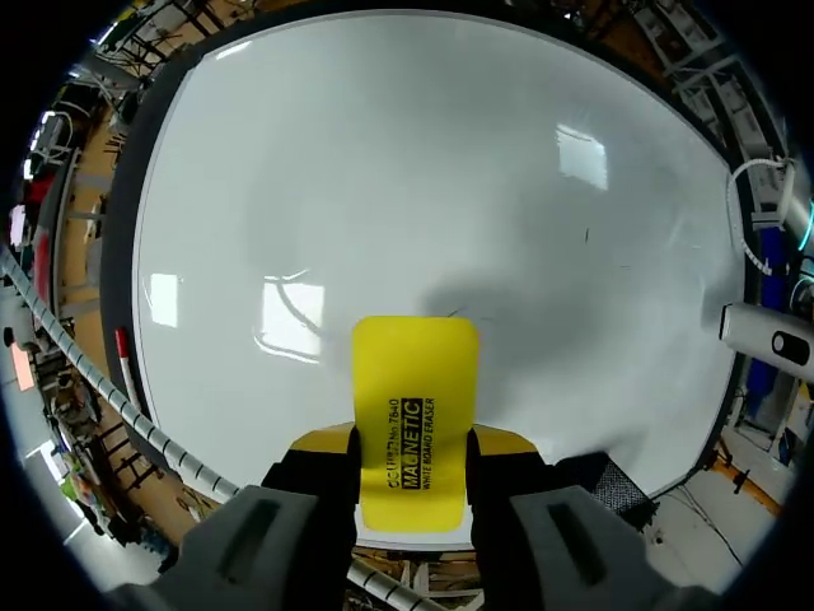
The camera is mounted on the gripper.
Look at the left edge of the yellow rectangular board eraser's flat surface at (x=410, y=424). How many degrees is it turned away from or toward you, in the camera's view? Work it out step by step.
Normal (right, down, forward): [-0.02, -0.05, -1.00]
Result: 1 degree away
